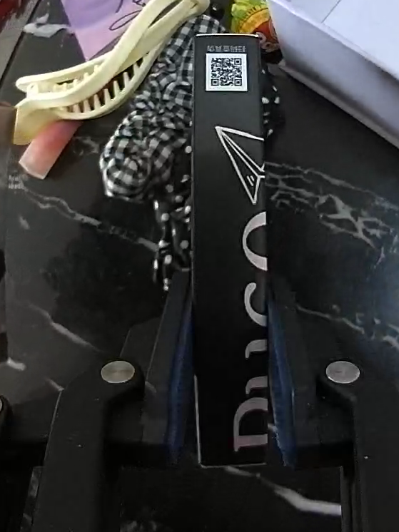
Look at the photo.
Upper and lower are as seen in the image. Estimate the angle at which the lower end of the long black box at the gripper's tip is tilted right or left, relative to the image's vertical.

1 degree right

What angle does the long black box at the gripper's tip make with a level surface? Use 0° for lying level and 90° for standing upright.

2 degrees

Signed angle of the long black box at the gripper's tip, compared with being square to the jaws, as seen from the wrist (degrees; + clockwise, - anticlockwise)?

-1

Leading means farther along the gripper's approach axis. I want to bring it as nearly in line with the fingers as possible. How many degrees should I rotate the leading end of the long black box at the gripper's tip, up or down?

Turn it 64 degrees down

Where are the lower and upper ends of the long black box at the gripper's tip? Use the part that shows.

[233, 465] and [224, 34]

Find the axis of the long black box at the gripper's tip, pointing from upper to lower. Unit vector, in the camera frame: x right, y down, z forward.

(0.01, 1.00, 0.02)

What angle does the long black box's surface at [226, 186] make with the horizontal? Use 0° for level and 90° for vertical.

18 degrees

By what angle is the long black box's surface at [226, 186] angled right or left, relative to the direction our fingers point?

3 degrees right

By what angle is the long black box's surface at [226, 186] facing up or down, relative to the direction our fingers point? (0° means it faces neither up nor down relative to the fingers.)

25 degrees up

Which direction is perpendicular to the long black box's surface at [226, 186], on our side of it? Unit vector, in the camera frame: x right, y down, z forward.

(-0.01, 0.04, -1.00)

